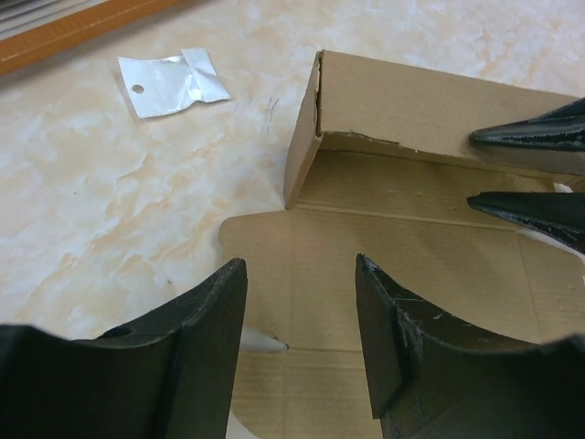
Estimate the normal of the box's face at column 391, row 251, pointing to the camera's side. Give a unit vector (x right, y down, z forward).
(0.16, -0.40, -0.90)
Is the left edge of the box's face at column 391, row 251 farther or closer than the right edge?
closer
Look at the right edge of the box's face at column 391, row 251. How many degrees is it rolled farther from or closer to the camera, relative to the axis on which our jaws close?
11° farther
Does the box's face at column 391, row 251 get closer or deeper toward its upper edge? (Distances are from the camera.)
deeper
